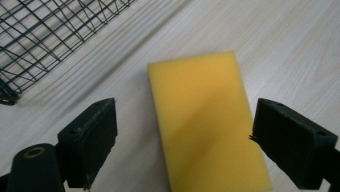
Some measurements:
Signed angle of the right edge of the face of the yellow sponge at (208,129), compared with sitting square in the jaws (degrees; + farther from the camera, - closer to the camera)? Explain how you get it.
Normal (right, down, forward): (0.08, -0.15, -0.99)
Line between the fingertips: (1.00, 0.00, 0.00)
Result: 5
